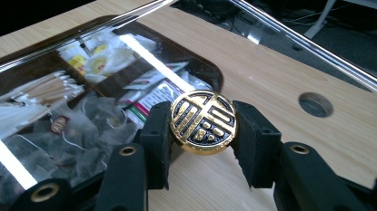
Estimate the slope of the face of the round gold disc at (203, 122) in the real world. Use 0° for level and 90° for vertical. 9 deg
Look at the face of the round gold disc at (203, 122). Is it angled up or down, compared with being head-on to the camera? up
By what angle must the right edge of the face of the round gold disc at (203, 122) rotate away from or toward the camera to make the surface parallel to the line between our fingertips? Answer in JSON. {"turn": "away", "degrees": 5}
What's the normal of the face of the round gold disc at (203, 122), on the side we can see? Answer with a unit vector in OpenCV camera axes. (-0.06, -0.50, -0.86)
